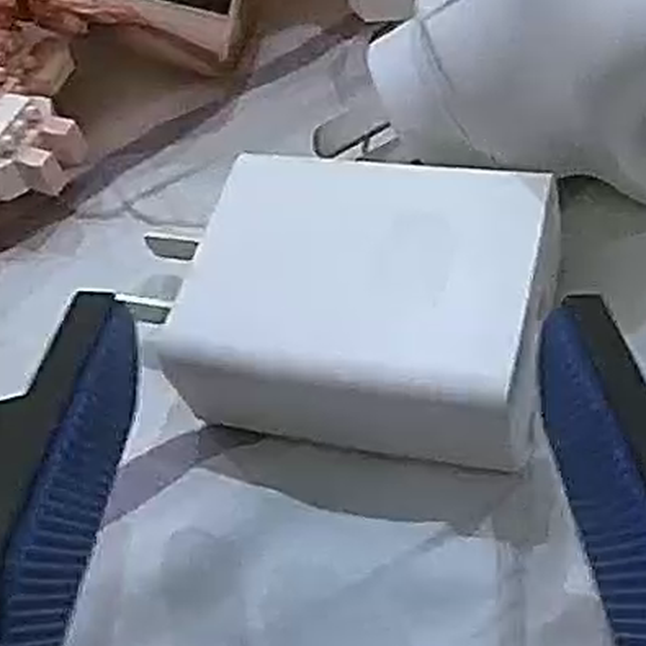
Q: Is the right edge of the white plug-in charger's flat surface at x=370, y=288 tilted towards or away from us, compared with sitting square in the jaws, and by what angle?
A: Towards us by 12 degrees
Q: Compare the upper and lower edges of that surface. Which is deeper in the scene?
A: The upper edge
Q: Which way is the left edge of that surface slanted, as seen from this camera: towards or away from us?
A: Away from us
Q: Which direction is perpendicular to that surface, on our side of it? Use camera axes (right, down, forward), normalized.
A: [-0.22, -0.49, -0.84]
